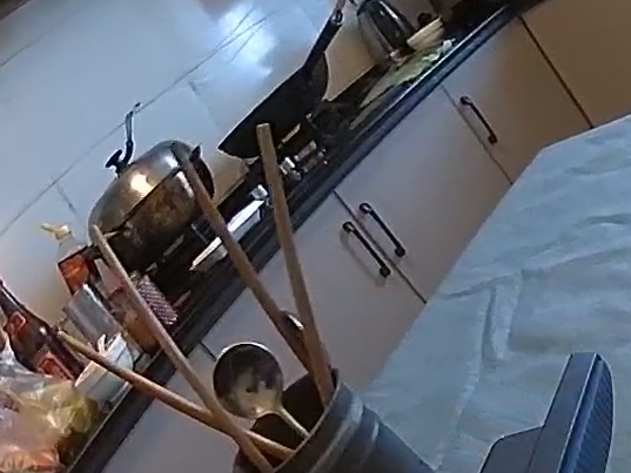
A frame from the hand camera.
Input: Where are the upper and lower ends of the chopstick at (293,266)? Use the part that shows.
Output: (264,123) and (332,406)
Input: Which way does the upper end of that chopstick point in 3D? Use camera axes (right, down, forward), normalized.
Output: (-0.22, -0.97, -0.13)
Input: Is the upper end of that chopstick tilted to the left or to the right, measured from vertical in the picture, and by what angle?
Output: 13 degrees left
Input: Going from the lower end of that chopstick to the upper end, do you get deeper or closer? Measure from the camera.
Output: closer
